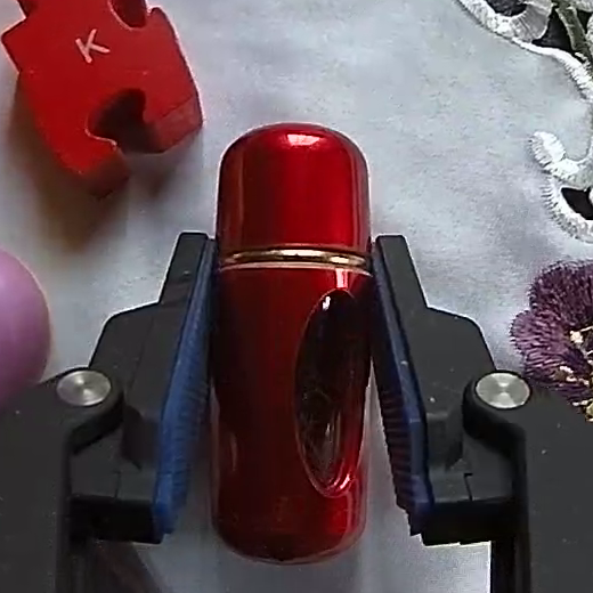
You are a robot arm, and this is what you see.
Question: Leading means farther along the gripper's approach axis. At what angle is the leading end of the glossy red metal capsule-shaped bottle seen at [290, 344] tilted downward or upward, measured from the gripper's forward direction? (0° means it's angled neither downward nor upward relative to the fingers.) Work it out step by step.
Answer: Ends: upper [292, 123]; lower [287, 561]
Axis, lower to upper (right, down, forward): x=0.01, y=-1.00, z=0.08
Fingers: x=-0.01, y=-0.55, z=0.84
Result: 52 degrees upward

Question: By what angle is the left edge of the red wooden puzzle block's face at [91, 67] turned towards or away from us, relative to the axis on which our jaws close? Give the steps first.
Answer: Normal (right, down, forward): x=0.03, y=-0.15, z=-0.99
Line between the fingertips: x=1.00, y=0.00, z=0.01
Result: 1 degree towards us

